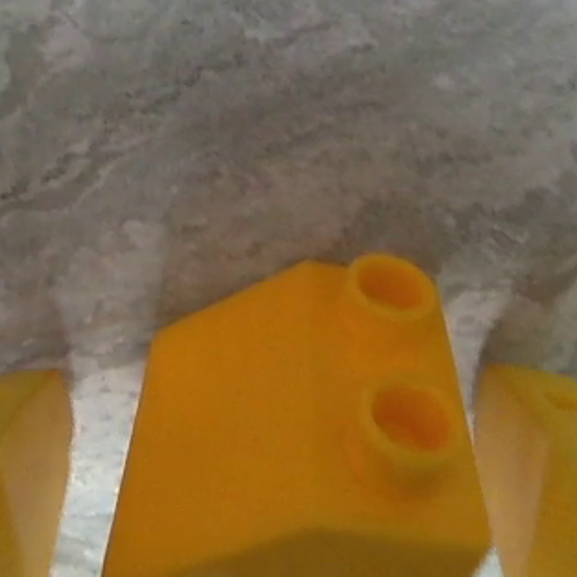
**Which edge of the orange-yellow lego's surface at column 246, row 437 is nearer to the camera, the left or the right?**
the right edge

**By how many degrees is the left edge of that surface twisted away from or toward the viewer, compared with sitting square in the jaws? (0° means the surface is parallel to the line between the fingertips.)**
34 degrees away from the viewer

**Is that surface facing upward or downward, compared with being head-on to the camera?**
upward

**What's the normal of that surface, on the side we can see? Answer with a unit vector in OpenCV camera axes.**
x=-0.55, y=-0.61, z=-0.58

